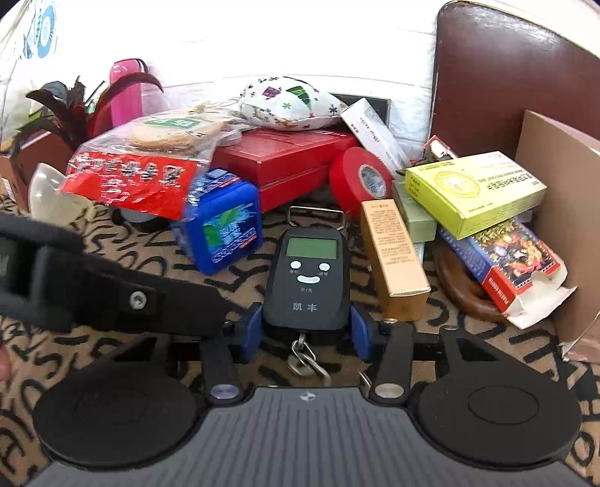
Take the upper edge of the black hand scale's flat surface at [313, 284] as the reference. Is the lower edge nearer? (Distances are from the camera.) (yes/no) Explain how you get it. Normal (right, down, forward): (-0.07, -0.71, -0.70)
Result: Yes.
